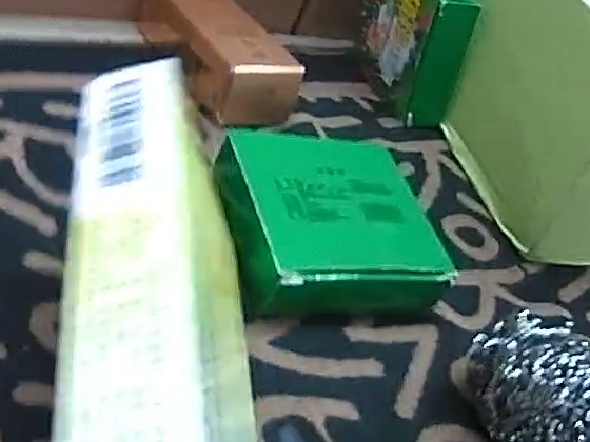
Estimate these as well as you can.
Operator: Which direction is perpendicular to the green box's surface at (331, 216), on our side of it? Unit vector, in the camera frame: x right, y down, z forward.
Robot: (0.32, -0.70, -0.64)
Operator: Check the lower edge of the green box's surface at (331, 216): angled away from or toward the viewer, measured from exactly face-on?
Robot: toward
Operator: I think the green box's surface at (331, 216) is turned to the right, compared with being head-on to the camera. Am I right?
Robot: yes
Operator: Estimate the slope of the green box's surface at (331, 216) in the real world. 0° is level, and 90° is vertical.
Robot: 3 degrees
